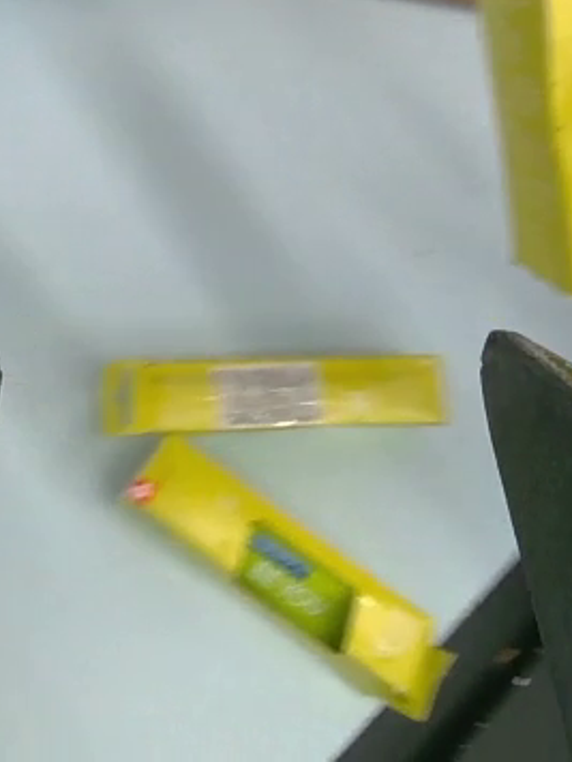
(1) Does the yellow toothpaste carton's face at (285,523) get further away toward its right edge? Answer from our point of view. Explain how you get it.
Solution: Normal (right, down, forward): (0.33, -0.17, -0.93)
Result: Yes.
